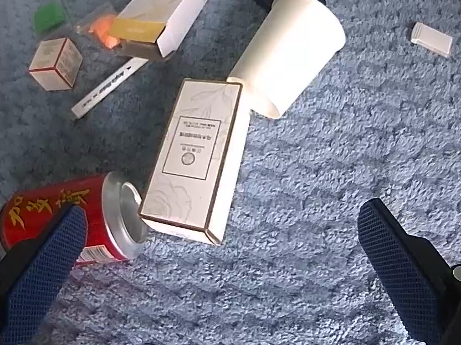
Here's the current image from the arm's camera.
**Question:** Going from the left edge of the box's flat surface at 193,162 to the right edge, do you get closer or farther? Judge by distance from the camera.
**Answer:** Closer

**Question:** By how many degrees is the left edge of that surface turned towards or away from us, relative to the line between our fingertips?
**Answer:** 10 deg away

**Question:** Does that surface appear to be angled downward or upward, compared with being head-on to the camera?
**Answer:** Up

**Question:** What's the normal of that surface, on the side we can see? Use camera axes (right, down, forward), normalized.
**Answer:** x=-0.15, y=-0.37, z=-0.92

